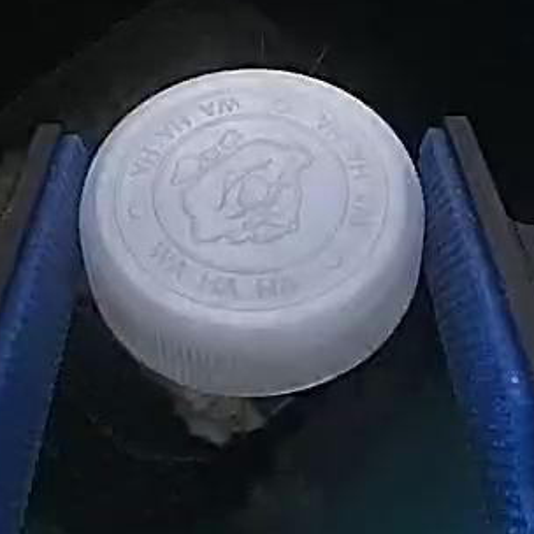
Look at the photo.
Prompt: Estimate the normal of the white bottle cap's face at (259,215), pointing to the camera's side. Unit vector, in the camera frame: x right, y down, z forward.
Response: x=-0.06, y=-0.35, z=-0.93

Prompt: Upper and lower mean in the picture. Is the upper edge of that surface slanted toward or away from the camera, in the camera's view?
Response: Away from the camera

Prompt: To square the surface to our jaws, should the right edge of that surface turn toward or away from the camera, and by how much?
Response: Turn it away from the camera by 4°

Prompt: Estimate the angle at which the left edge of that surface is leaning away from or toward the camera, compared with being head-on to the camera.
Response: Away from the camera by 4°

